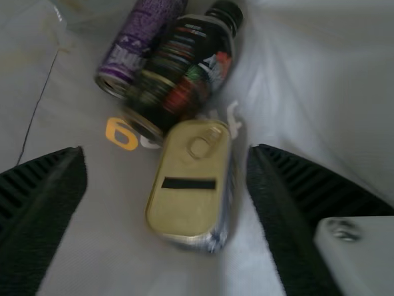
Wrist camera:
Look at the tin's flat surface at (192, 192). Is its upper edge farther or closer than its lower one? farther
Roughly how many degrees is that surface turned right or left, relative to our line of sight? 10 deg left
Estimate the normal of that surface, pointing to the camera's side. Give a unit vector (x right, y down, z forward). (-0.15, -0.38, -0.91)
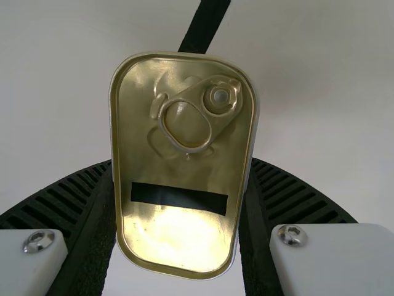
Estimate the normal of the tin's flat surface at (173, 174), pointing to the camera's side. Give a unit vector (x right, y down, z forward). (-0.13, 0.21, -0.97)
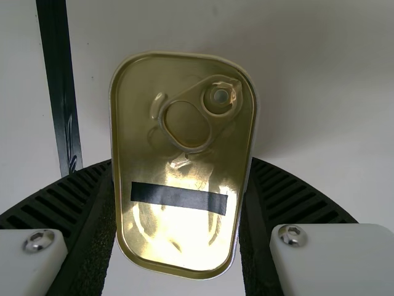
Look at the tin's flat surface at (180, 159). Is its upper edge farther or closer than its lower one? closer
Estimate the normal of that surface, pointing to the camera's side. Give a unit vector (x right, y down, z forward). (-0.16, 0.33, -0.93)
